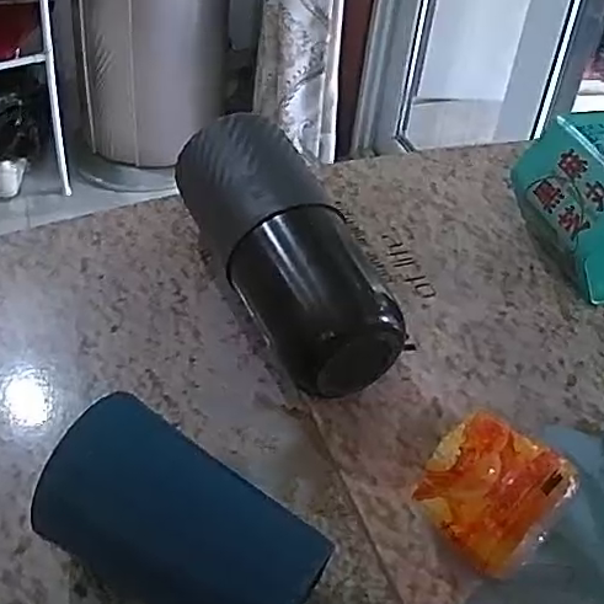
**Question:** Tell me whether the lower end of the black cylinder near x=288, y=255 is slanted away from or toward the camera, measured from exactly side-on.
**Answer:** Toward the camera.

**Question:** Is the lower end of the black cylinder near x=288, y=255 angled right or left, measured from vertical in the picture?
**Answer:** Right.

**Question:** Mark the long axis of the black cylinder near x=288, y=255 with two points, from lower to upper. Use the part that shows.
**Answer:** x=363, y=390 and x=213, y=121

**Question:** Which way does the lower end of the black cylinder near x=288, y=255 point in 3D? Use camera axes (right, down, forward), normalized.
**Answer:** x=0.41, y=0.76, z=-0.51

